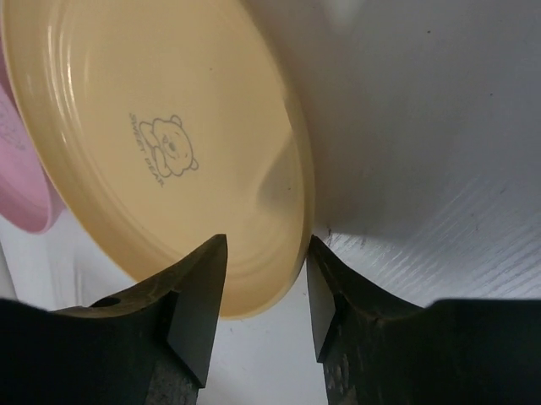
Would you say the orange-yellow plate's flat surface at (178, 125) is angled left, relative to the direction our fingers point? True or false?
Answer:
true
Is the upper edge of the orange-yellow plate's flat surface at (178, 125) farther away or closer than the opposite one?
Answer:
closer
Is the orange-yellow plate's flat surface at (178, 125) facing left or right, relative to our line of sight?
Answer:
left
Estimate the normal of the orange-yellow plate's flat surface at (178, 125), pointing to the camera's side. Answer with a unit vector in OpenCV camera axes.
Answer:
x=-0.52, y=0.44, z=-0.73
